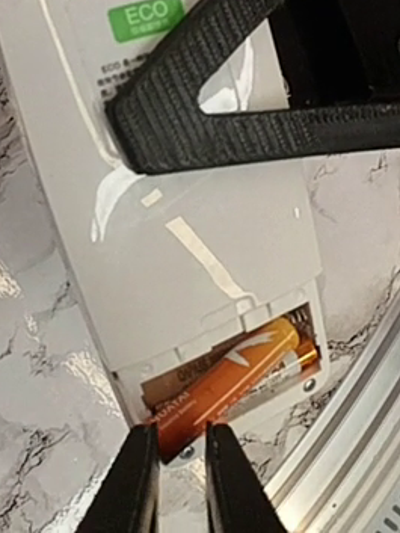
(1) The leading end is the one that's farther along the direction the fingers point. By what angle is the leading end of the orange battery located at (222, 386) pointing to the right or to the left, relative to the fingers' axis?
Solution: Right by 52°
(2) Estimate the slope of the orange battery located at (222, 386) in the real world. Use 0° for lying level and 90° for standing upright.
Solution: 1°
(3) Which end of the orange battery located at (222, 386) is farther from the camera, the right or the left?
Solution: Right
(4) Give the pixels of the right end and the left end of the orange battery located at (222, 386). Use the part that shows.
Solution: (291, 323) and (150, 446)
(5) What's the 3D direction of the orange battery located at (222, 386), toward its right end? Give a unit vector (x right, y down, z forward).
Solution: (0.74, -0.57, 0.36)
